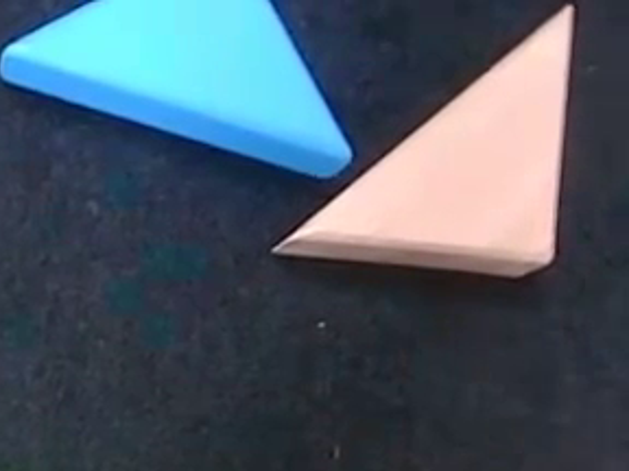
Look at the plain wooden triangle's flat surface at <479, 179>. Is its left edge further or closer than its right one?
Closer
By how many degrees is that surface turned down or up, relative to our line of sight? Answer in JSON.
{"direction": "up", "degrees": 18}
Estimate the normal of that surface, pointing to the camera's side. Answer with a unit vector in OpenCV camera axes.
x=0.36, y=-0.24, z=-0.90
